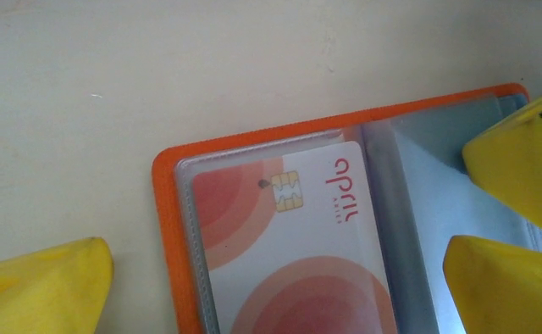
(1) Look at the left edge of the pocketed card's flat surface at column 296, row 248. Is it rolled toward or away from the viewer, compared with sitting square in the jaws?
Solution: Toward.
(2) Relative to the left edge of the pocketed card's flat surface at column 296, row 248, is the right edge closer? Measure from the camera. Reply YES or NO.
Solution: NO
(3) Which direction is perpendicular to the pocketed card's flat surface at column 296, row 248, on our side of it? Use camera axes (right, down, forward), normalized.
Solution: x=0.17, y=0.01, z=-0.99
